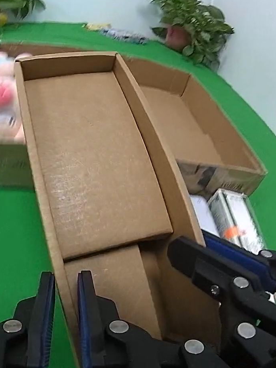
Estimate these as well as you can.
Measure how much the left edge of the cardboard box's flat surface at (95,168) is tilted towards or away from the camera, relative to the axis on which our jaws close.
3° towards

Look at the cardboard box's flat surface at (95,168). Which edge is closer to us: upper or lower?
lower

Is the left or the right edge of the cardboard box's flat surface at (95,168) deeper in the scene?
right

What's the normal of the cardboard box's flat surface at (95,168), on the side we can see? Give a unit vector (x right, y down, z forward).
(0.33, -0.38, -0.86)

